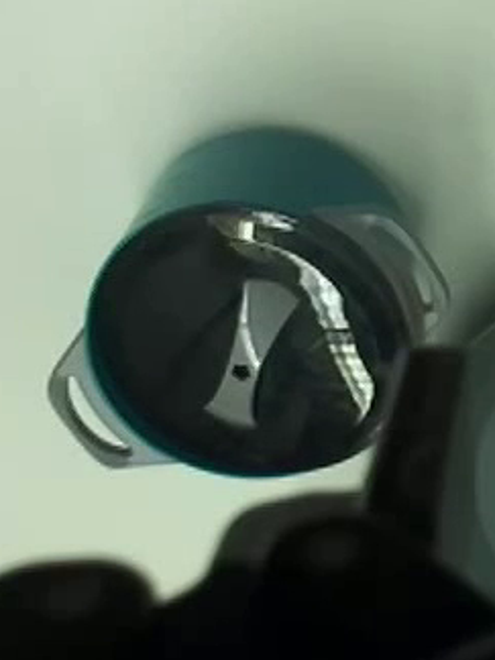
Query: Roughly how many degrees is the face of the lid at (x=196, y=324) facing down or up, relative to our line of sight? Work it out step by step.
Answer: Normal (right, down, forward): (-0.41, 0.41, -0.82)
Result: Down by 27 deg
